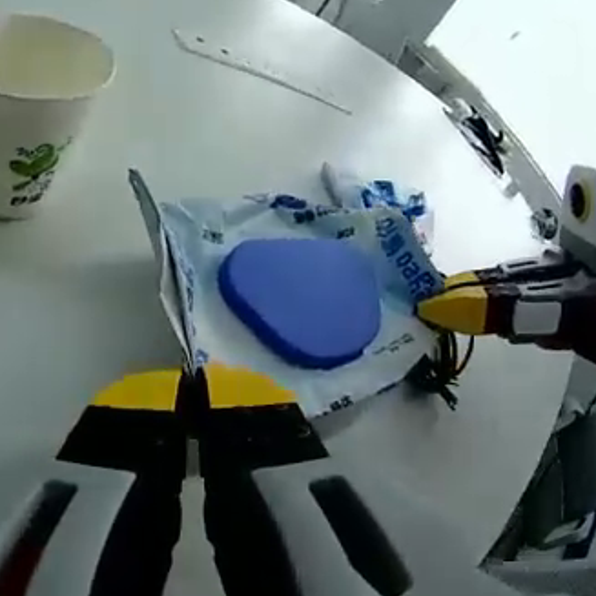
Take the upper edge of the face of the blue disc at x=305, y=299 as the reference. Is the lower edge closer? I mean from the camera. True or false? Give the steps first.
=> Normal (right, down, forward): [0.57, -0.48, -0.67]
Result: true
